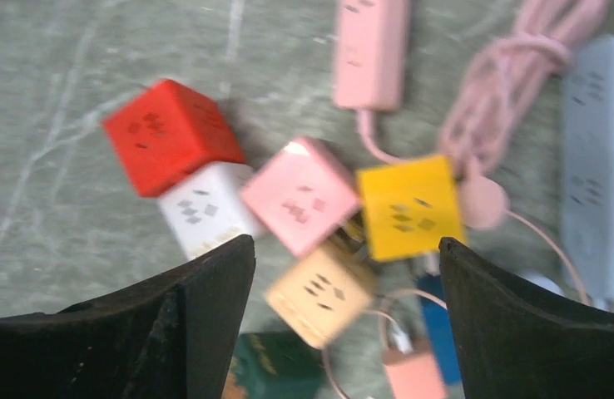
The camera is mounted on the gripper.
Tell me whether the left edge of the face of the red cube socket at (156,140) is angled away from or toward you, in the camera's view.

Away.

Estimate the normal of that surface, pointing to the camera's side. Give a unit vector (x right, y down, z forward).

x=-0.29, y=0.03, z=-0.96

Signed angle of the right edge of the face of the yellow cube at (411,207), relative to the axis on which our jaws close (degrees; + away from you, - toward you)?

-5

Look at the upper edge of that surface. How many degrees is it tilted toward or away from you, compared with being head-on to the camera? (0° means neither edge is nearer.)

Toward by 1°.

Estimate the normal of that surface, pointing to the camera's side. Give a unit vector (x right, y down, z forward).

x=-0.24, y=-0.01, z=-0.97

